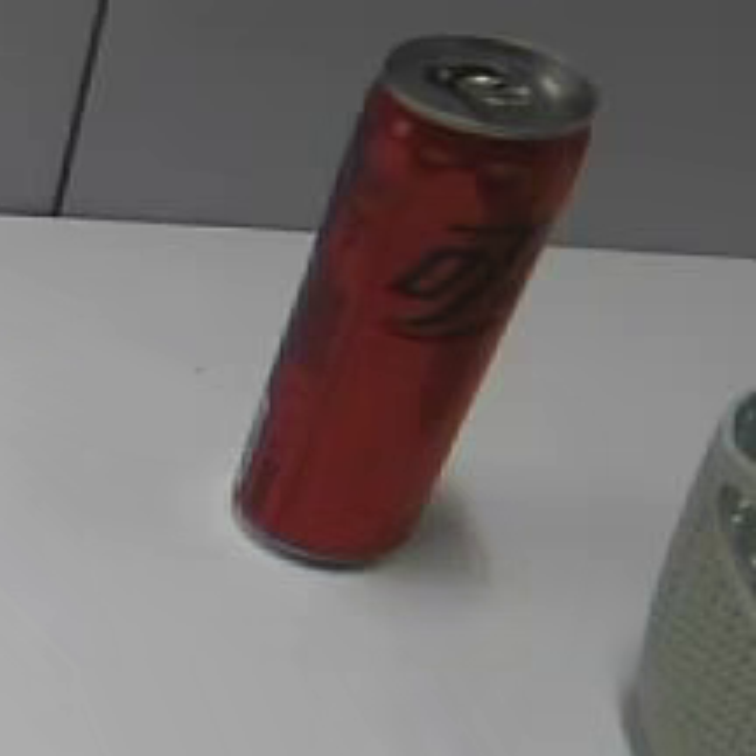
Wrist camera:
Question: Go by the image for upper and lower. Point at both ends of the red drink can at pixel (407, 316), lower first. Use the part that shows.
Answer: (305, 561) and (518, 45)

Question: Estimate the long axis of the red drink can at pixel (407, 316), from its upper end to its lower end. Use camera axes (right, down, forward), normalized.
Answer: x=-0.27, y=0.79, z=0.56

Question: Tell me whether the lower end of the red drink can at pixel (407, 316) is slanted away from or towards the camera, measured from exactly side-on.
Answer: away

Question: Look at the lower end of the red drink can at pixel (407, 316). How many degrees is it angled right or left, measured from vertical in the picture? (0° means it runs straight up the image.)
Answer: left by 22 deg

